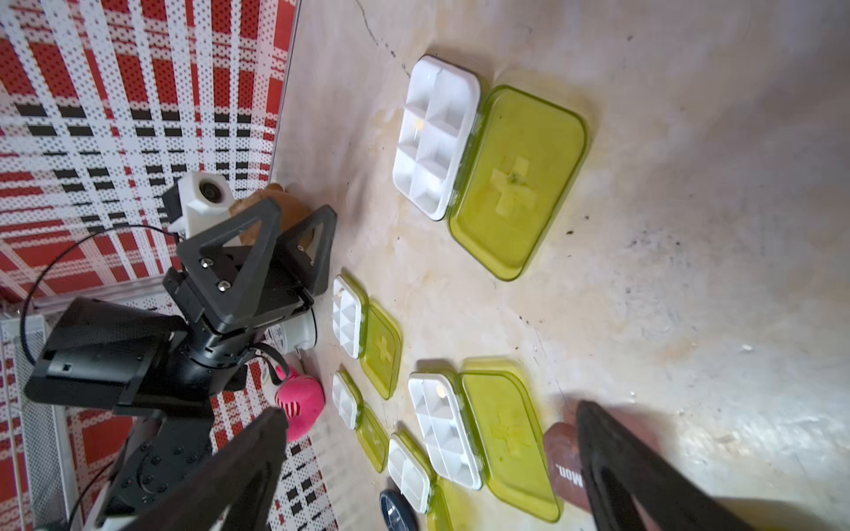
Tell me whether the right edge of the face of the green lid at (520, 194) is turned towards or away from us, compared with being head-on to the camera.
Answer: Towards
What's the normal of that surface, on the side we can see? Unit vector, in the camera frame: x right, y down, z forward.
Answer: (-0.74, 0.25, -0.63)
